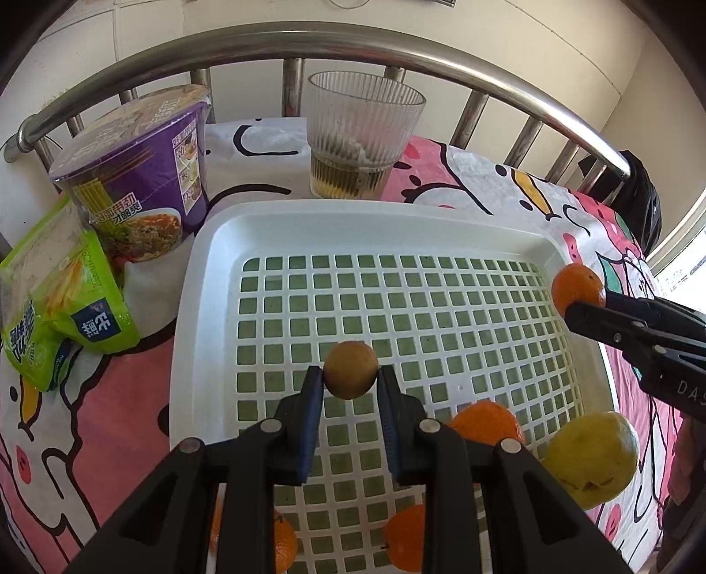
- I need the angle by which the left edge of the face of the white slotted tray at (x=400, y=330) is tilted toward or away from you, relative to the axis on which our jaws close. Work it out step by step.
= Normal (right, down, forward): (0.16, -0.52, -0.84)
Line between the fingertips: (1.00, 0.01, 0.03)
Result: 8 degrees toward me
